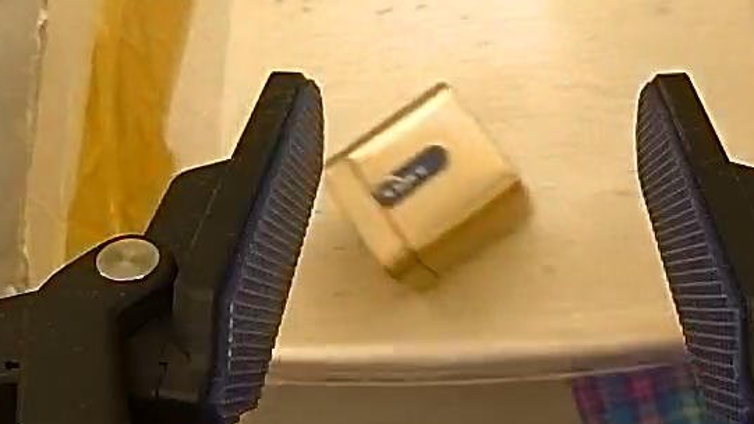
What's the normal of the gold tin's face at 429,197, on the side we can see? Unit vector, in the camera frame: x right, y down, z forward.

x=-0.24, y=-0.21, z=-0.95

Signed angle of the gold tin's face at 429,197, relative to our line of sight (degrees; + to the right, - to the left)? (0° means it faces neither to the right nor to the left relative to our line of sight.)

-11

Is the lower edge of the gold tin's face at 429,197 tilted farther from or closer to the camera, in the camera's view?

closer to the camera

